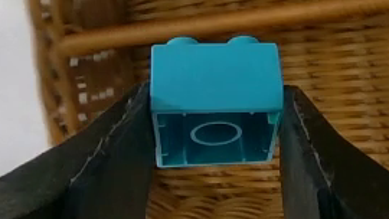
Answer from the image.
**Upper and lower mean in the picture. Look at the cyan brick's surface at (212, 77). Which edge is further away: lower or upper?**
upper

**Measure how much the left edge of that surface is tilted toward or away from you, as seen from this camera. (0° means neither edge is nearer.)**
toward by 2°

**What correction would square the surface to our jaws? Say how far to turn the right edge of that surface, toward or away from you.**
turn it toward me by 5°

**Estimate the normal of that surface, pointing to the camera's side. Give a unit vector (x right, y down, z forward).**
[0.01, -0.47, -0.88]

